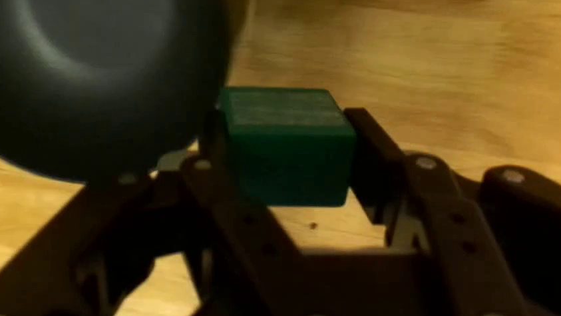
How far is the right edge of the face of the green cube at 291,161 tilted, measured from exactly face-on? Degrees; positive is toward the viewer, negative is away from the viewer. -11
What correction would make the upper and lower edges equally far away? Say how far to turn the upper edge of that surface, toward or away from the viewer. turn it away from the viewer by 32 degrees
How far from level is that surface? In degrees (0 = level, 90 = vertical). 11 degrees
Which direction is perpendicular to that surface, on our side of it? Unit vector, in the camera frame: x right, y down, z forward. x=0.15, y=0.52, z=-0.84
